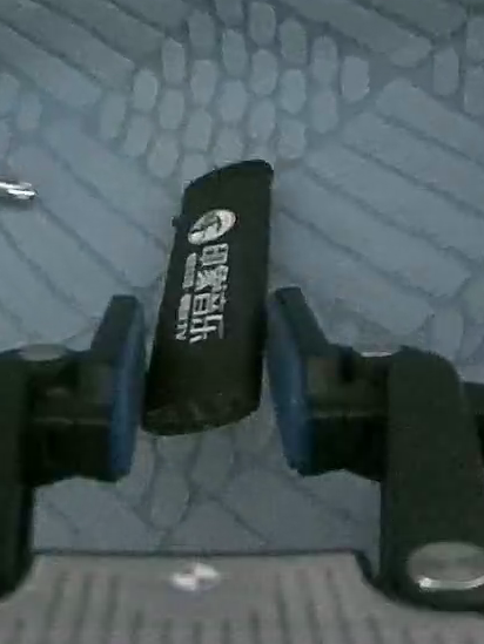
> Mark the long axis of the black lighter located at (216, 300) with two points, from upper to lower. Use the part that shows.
(238, 156) and (192, 442)
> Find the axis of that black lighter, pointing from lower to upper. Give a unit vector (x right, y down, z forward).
(0.09, -0.74, 0.67)
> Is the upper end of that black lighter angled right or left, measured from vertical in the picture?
right
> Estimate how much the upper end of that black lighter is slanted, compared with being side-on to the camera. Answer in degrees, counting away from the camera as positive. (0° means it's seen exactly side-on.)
45
